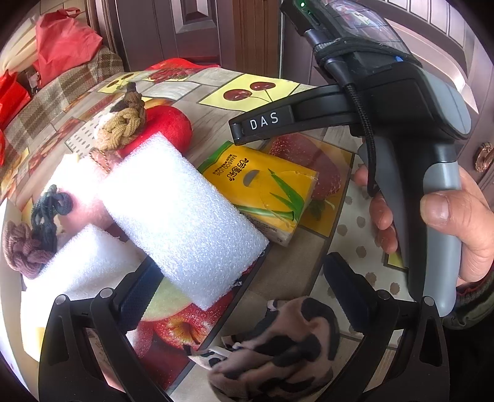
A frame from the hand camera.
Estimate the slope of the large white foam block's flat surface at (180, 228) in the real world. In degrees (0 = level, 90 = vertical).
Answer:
29°
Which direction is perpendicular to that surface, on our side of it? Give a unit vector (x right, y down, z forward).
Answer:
[0.16, -0.11, -0.98]
